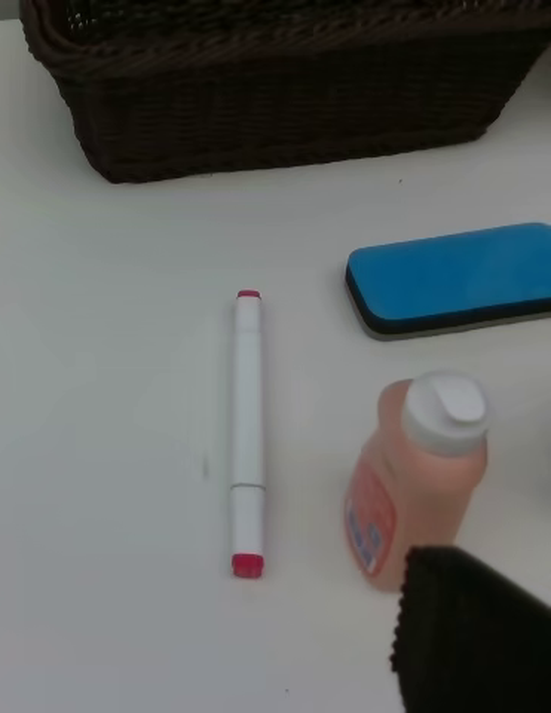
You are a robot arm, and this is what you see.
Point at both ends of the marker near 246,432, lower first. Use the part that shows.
246,578 and 247,290

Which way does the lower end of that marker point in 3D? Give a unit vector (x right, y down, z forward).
(0.02, 0.77, -0.64)

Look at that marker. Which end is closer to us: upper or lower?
lower

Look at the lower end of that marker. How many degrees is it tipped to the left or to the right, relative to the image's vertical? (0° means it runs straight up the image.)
0°

